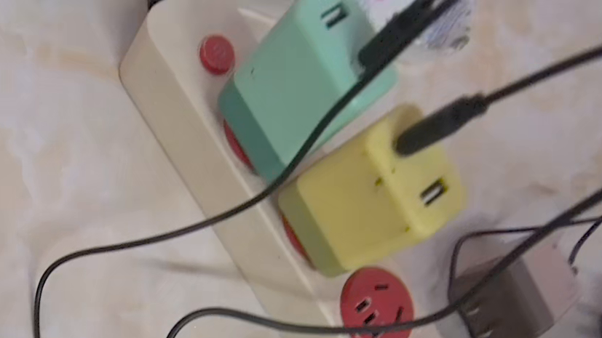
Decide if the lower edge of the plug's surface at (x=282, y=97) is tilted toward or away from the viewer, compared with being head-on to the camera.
away
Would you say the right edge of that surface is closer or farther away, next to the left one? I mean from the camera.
closer
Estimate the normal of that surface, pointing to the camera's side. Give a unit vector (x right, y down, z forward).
[-0.55, 0.32, -0.77]
